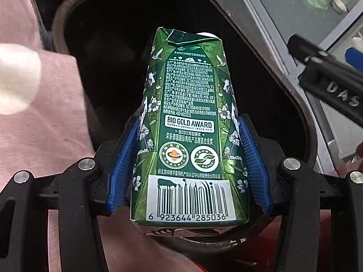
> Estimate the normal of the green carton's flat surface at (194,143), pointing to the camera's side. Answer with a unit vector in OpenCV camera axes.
(0.14, -0.45, -0.88)
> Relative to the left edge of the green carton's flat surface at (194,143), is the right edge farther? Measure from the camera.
yes
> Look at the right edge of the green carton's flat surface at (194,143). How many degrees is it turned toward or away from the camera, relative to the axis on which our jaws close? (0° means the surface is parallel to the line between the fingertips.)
away from the camera by 9 deg
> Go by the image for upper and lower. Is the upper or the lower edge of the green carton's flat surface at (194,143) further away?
the upper edge
